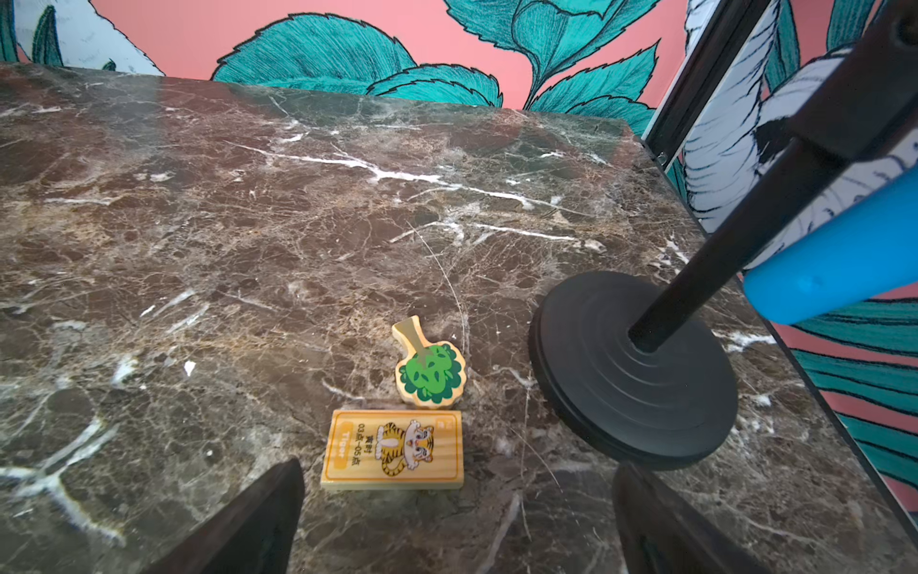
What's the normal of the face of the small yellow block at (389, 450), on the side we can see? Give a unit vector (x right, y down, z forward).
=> [0.11, -0.62, -0.78]
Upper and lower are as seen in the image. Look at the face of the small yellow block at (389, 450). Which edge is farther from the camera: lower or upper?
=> Upper
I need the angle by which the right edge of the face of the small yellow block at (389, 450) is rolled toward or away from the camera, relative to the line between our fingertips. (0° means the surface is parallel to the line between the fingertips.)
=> 6 degrees away
